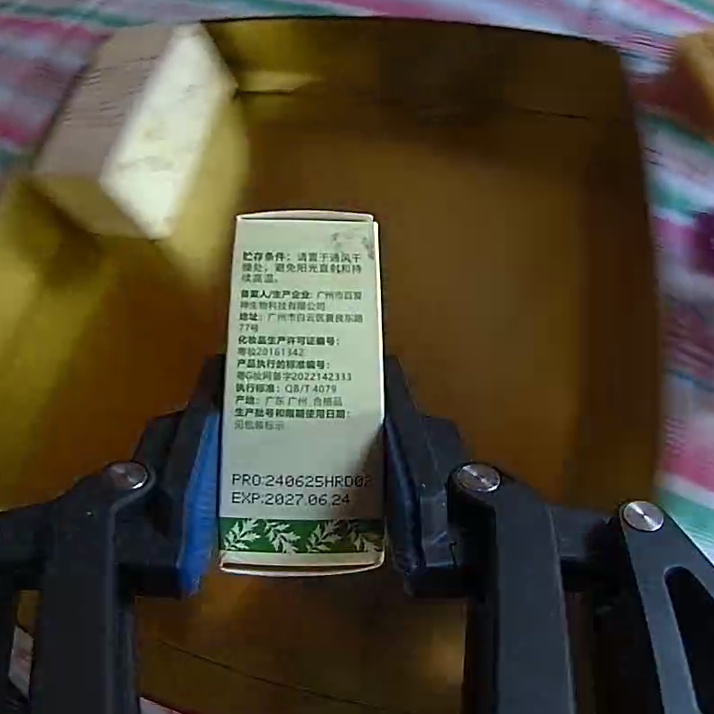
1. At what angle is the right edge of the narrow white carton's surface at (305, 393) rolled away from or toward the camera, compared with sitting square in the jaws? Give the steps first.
Normal (right, down, forward): (0.08, -0.22, -0.97)
Line between the fingertips: (0.99, -0.01, 0.11)
Result: 1 degree toward
